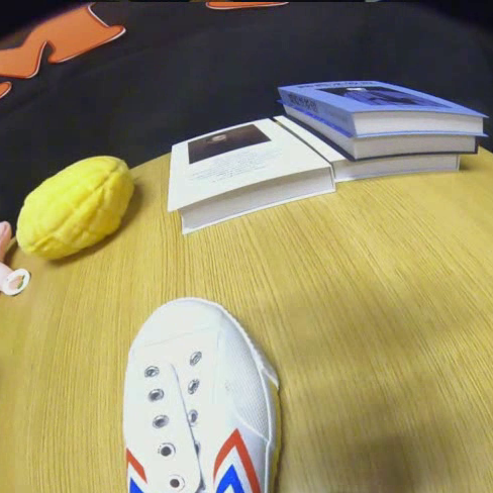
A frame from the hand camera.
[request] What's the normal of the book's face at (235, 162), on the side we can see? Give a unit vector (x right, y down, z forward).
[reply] (-0.29, -0.73, -0.62)
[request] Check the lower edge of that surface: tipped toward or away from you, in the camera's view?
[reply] Toward me.
